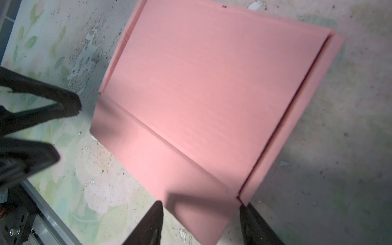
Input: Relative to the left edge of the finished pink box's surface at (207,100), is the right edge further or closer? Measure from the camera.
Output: Closer.
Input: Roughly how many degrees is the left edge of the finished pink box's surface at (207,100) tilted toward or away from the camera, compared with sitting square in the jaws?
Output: 20 degrees away.
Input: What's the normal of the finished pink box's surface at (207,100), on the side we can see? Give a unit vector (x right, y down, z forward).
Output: (-0.36, -0.15, -0.92)
